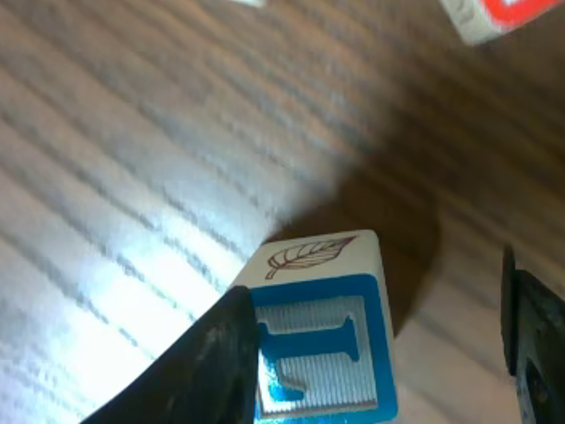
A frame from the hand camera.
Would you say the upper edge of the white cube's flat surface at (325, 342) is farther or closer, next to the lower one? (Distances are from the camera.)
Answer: Closer
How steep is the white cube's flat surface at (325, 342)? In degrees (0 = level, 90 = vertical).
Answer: 3 degrees
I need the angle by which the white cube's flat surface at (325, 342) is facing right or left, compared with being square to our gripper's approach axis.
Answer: 2 degrees right
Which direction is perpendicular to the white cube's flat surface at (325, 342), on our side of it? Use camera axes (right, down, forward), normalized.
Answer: [-0.13, 0.19, -0.97]
